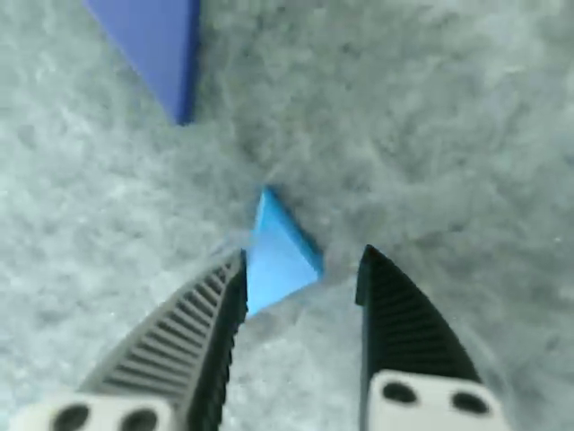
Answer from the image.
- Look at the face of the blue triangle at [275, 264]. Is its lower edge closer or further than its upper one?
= further
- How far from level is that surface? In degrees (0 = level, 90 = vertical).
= 6°
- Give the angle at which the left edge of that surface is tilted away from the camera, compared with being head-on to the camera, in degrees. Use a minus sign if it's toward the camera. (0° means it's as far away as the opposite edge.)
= 10
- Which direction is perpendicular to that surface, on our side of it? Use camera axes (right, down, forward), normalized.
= (-0.13, 0.41, -0.90)
